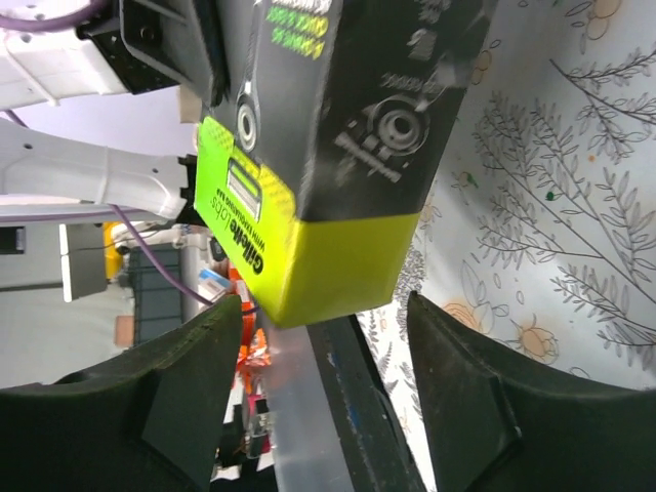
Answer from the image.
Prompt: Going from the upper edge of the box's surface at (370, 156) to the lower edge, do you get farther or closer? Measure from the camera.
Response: Farther

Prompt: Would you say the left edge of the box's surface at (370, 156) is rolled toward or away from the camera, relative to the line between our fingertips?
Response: Toward

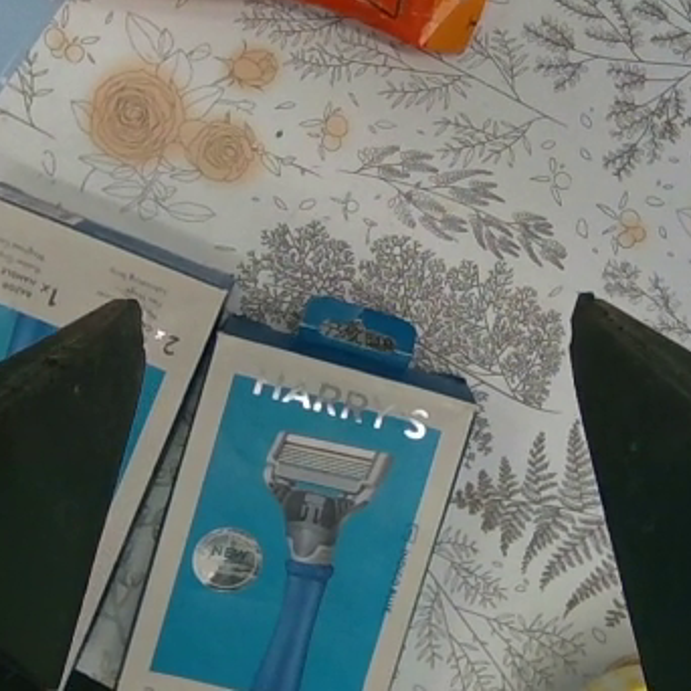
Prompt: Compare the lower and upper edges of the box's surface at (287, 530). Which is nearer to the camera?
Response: Upper

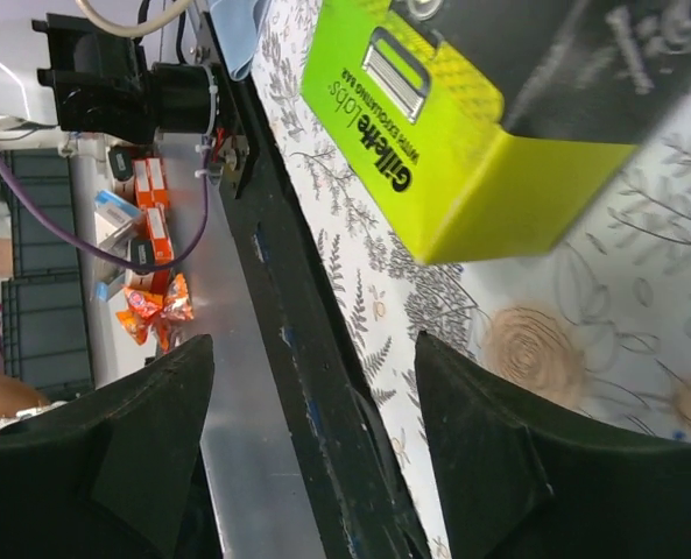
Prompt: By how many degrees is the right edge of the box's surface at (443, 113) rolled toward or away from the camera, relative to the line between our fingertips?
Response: 64° toward

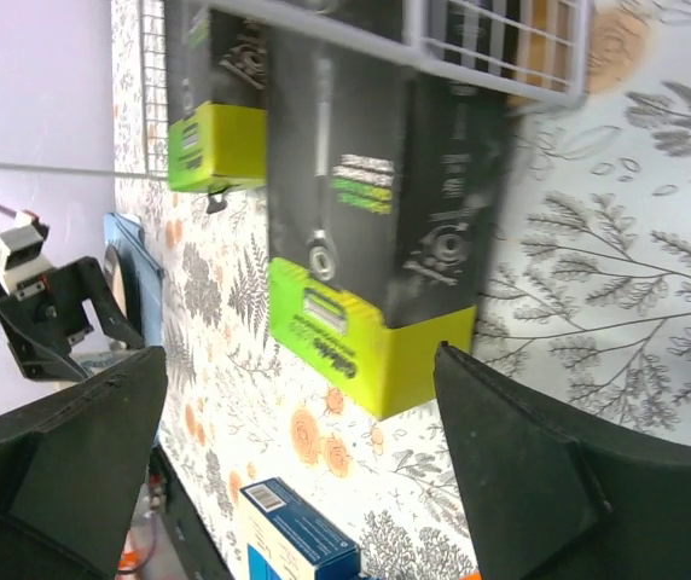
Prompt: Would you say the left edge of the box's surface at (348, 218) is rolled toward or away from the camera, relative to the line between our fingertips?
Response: Away

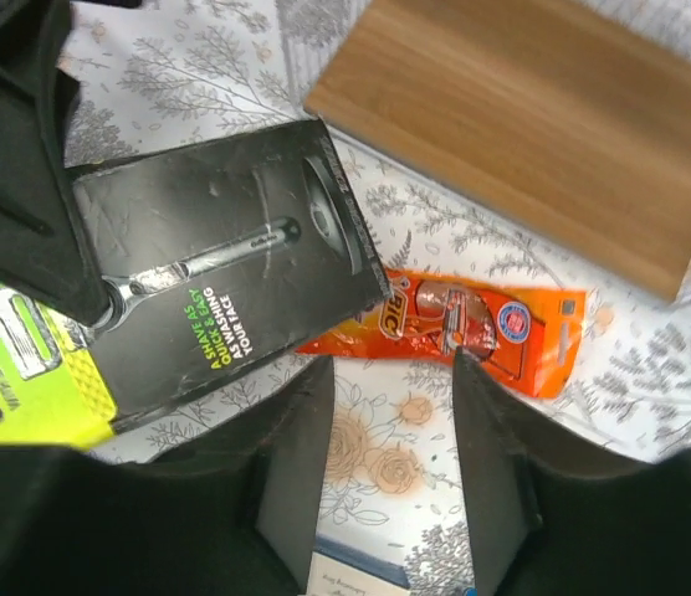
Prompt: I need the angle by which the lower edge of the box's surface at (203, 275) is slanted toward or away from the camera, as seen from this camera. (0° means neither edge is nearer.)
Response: 7° toward

